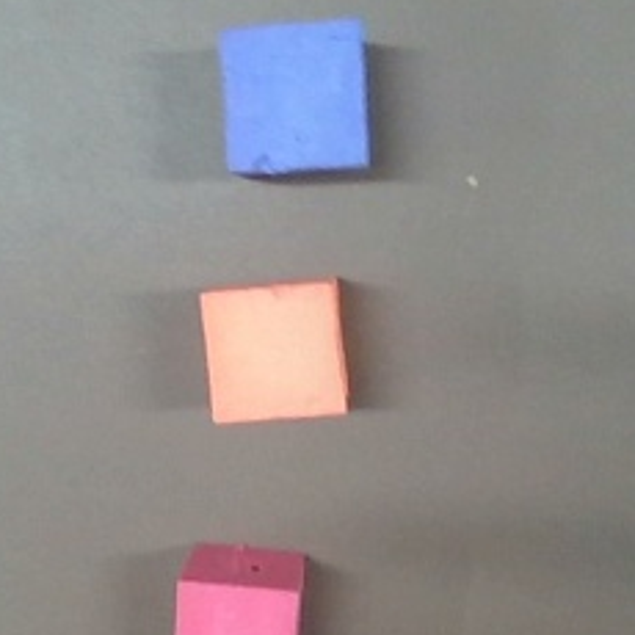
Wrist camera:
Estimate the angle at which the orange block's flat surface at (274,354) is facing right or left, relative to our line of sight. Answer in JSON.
{"direction": "left", "degrees": 3}
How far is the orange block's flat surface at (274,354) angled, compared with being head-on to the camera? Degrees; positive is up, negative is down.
-7
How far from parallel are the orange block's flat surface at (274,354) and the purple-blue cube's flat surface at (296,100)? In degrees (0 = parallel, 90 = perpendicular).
4 degrees
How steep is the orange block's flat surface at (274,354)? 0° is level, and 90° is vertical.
1 degree
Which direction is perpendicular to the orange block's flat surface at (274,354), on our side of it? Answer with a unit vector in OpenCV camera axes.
[-0.01, 0.09, -1.00]
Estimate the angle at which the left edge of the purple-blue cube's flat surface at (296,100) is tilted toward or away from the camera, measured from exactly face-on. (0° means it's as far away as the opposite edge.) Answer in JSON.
{"direction": "toward", "degrees": 1}
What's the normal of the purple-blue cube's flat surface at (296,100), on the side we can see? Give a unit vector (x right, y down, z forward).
[0.04, 0.13, -0.99]
